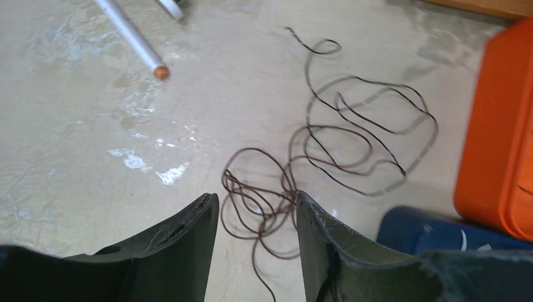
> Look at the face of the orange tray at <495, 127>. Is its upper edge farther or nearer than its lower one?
Farther
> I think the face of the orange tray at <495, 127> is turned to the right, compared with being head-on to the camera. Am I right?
No
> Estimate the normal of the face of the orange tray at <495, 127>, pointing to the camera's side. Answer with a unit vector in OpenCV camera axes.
(-0.98, -0.19, -0.02)
